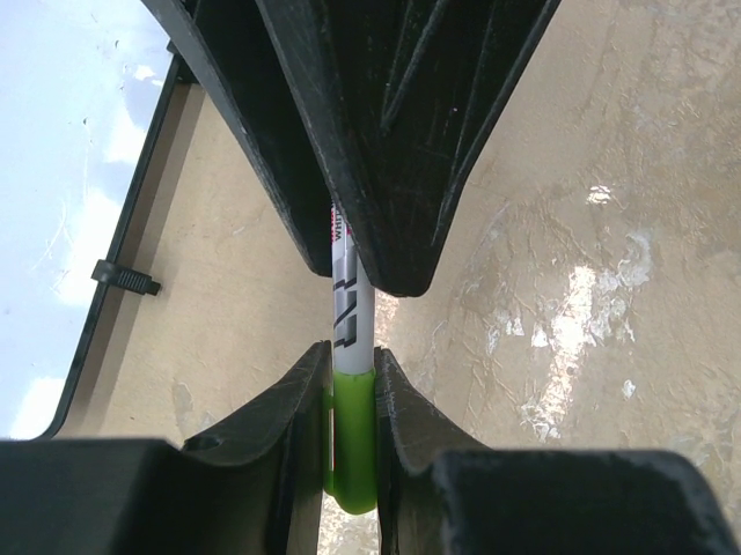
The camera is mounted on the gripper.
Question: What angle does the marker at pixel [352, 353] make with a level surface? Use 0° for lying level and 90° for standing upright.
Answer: 20°

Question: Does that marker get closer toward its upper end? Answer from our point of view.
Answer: Yes

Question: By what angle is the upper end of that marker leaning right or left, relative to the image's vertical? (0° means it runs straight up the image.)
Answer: Left by 1°

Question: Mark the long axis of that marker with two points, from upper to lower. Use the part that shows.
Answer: [349, 206] and [355, 514]

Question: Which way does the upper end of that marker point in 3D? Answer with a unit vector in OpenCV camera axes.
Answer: [-0.01, -0.98, -0.21]

